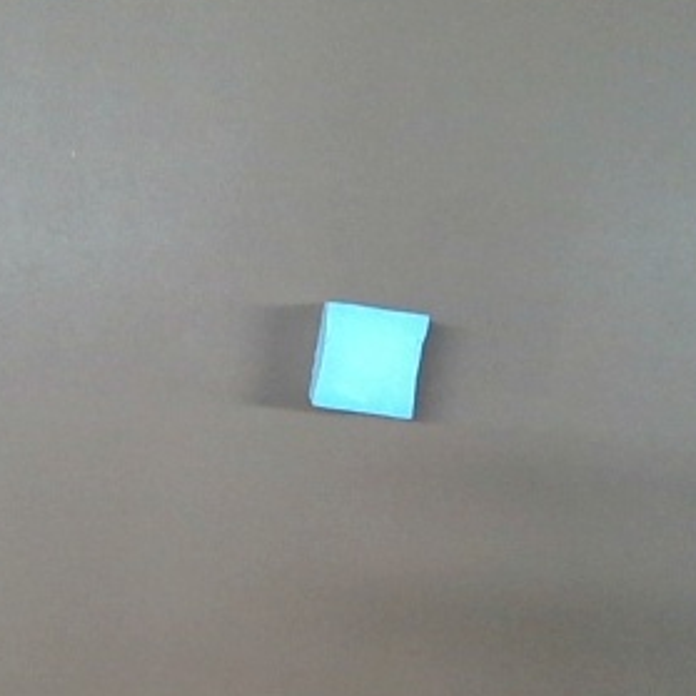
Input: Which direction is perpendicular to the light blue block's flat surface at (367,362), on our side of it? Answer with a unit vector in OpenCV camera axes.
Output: (0.03, -0.07, -1.00)
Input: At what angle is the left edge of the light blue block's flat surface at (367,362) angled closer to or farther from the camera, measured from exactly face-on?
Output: 3 degrees closer to the camera
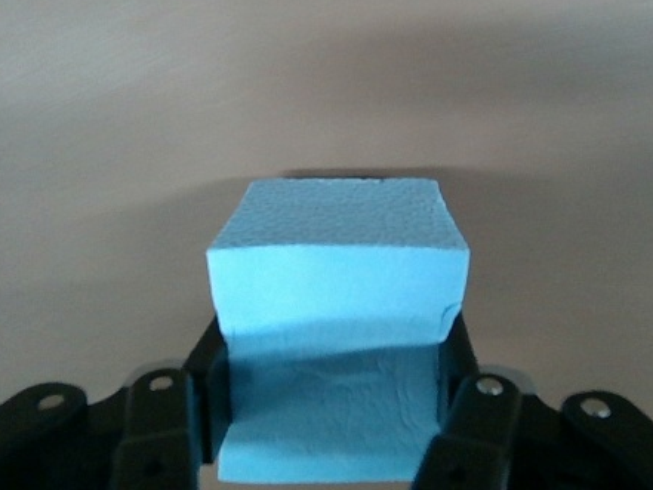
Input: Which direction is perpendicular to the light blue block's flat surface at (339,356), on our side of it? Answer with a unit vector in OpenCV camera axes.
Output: (-0.04, 0.35, -0.94)
